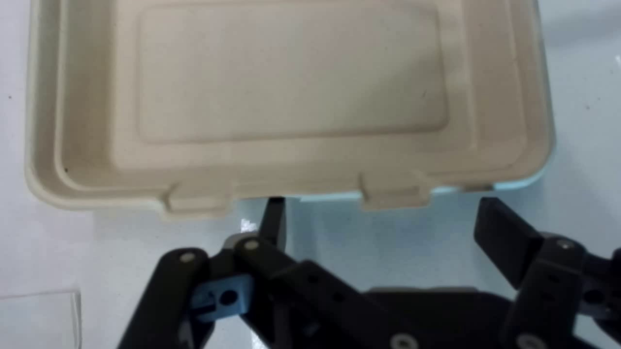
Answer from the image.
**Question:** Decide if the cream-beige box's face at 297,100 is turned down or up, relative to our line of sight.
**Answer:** Up.

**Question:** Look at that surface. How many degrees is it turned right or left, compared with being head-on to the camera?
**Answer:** Left by 2 degrees.

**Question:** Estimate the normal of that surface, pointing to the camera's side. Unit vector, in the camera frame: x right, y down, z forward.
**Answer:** (0.00, -0.13, -0.99)

